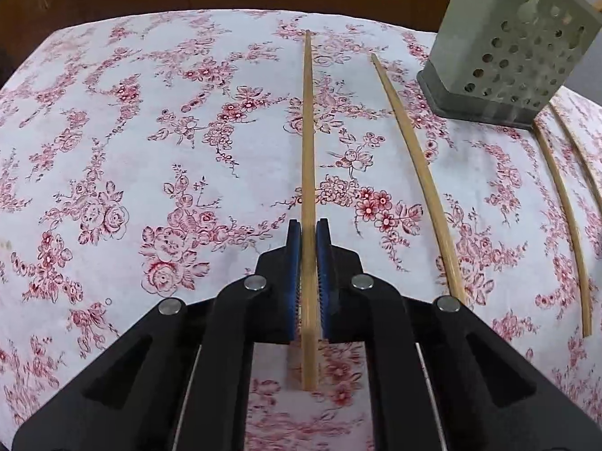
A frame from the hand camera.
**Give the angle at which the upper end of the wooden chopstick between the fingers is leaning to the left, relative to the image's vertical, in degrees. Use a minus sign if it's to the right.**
0

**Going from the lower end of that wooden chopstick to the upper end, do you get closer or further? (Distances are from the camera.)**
further

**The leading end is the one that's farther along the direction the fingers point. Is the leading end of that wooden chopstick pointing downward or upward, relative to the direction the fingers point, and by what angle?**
up by 37 degrees

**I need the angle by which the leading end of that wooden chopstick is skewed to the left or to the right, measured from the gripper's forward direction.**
0 degrees

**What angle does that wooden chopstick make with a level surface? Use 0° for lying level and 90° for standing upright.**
1 degree

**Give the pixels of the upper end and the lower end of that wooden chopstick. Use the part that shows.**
(307,30) and (310,390)

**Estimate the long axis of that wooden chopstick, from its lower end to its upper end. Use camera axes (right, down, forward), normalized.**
[0.01, -0.91, 0.41]

